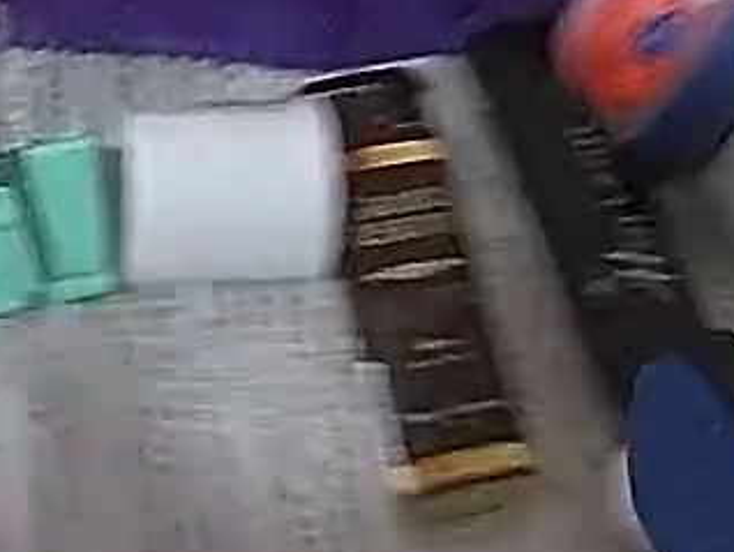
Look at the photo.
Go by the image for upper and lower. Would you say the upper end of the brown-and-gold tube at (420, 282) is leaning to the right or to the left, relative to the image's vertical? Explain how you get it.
Ends: upper (366, 72); lower (470, 493)
Result: To the left.

